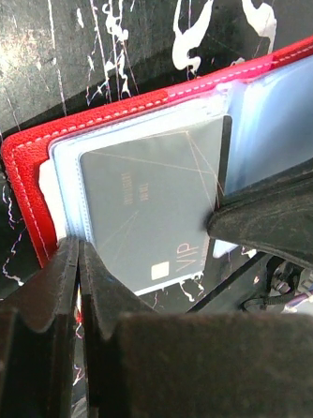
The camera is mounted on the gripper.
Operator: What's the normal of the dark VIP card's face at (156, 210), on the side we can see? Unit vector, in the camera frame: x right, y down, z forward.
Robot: [0.45, 0.55, -0.70]
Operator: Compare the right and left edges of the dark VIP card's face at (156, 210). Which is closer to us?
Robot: The left edge.
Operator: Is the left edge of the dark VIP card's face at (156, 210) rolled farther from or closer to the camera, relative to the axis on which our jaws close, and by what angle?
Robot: 18 degrees closer to the camera.
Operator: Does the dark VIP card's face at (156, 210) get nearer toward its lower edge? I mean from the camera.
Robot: No.
